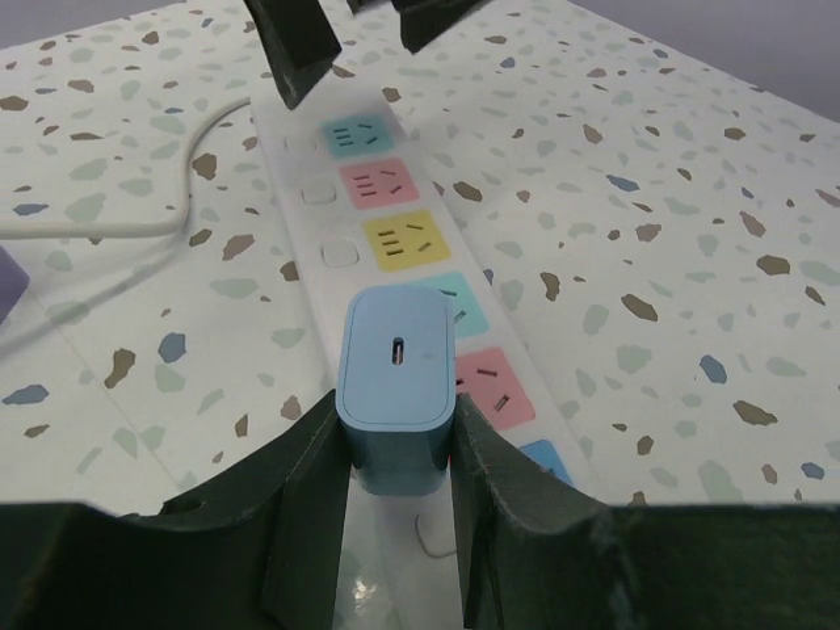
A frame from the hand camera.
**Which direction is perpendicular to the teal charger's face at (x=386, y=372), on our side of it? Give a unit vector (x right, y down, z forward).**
[0.01, -0.60, -0.80]

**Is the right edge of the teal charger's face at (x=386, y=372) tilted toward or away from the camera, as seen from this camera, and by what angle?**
3 degrees toward

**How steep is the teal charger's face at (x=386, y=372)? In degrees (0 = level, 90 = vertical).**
4 degrees

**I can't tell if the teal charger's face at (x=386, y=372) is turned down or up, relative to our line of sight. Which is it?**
Up

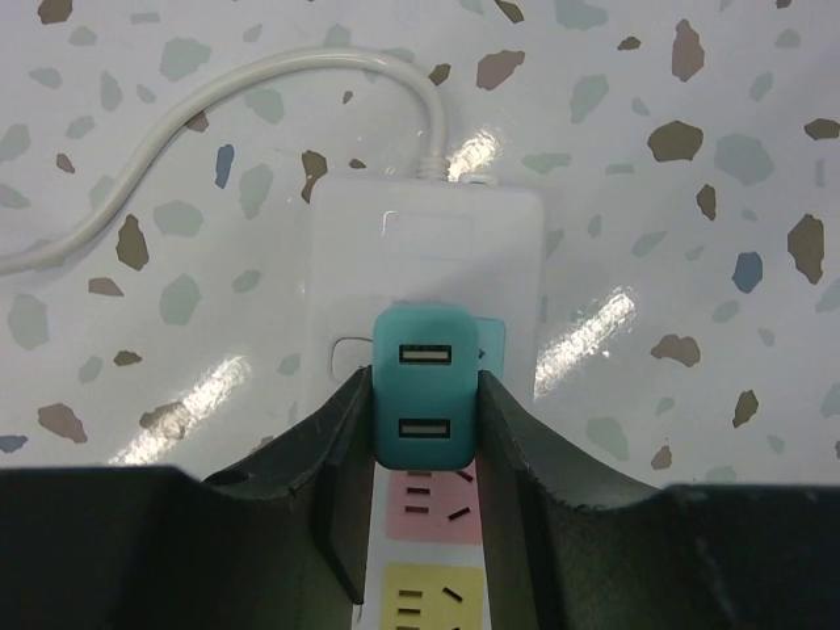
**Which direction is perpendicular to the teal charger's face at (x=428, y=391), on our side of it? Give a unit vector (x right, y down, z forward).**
[-0.04, -0.11, -0.99]

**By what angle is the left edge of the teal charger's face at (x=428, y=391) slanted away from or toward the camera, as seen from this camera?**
2 degrees away

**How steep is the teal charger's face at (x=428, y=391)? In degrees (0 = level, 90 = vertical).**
9 degrees

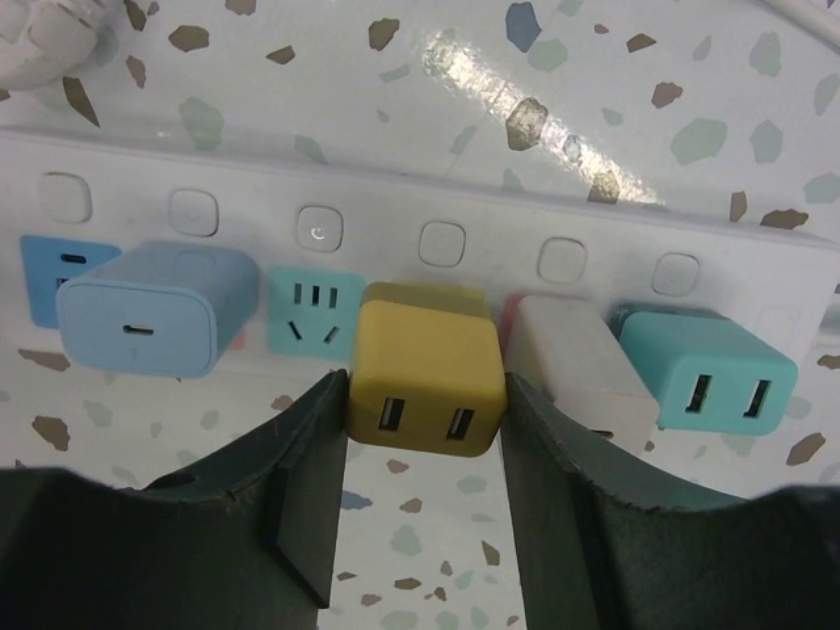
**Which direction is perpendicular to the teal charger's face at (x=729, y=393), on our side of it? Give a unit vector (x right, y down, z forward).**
[0.00, 0.31, -0.95]

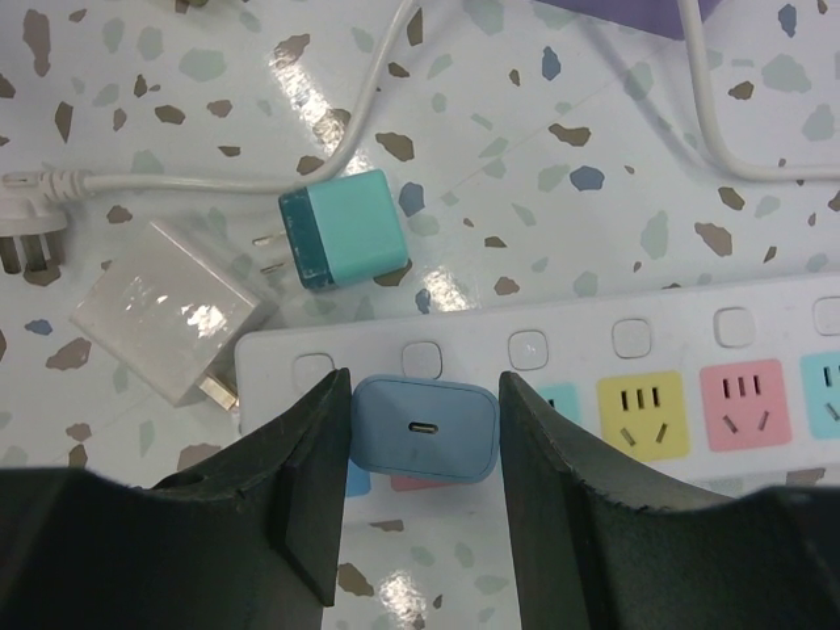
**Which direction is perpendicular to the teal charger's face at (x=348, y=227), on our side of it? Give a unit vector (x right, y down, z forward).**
[0.07, -0.11, -0.99]

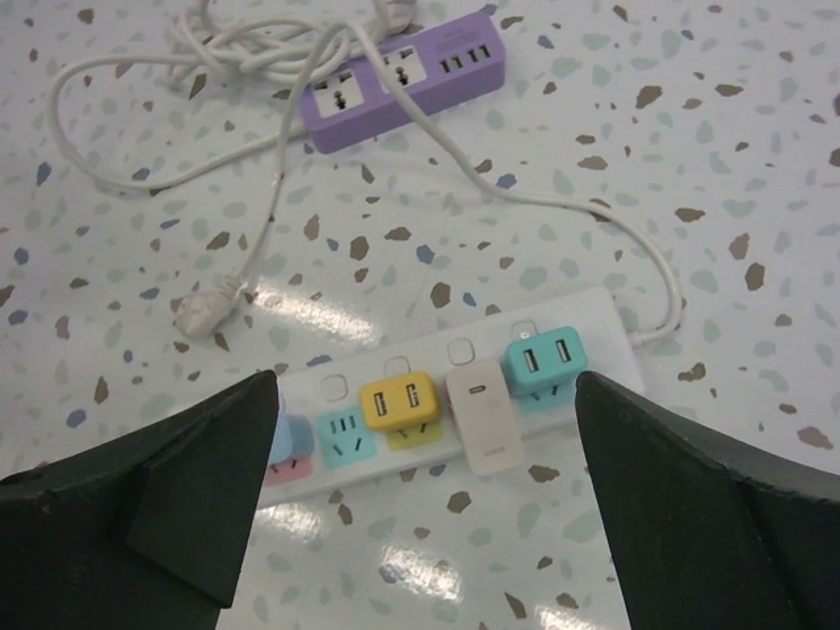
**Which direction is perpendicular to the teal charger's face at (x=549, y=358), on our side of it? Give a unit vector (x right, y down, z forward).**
[-0.10, -0.27, -0.96]

